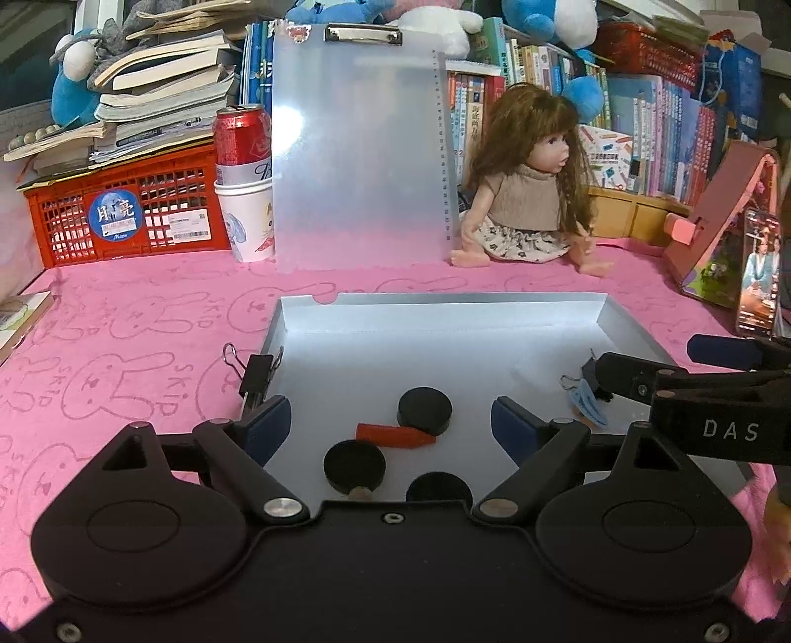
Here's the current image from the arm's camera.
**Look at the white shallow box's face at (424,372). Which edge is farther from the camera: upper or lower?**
the upper edge

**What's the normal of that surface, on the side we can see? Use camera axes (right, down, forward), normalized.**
[0.05, -0.81, -0.59]

